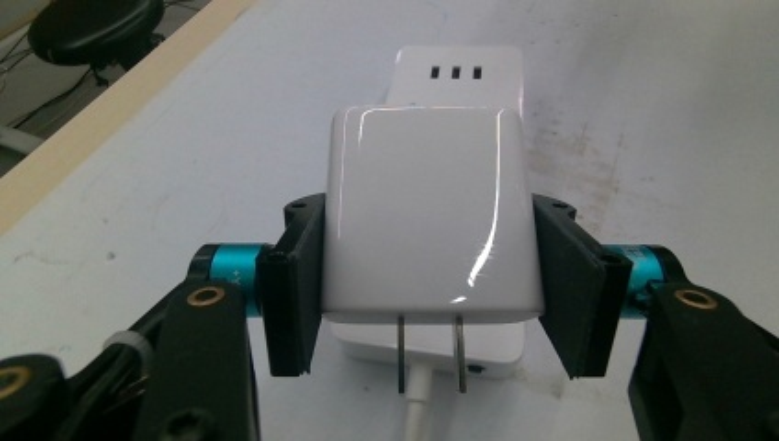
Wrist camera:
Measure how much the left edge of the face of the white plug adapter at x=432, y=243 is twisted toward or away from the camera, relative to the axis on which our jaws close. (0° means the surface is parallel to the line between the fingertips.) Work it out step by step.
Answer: Normal (right, down, forward): x=-0.11, y=-0.21, z=-0.97
Line between the fingertips: x=1.00, y=0.00, z=0.00
Result: away from the camera by 6 deg
